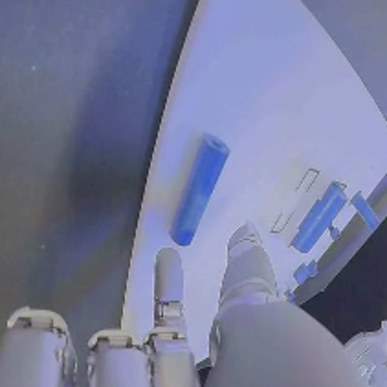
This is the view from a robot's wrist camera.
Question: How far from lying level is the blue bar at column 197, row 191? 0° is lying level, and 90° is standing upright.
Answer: 1°

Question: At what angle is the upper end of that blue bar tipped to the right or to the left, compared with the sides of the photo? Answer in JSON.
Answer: {"direction": "right", "degrees": 22}

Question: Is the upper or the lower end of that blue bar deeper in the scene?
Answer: Lower

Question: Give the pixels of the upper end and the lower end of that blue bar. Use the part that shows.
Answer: column 218, row 139 and column 177, row 244

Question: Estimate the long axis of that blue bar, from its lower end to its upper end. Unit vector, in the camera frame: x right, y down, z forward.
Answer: [0.38, -0.80, -0.47]

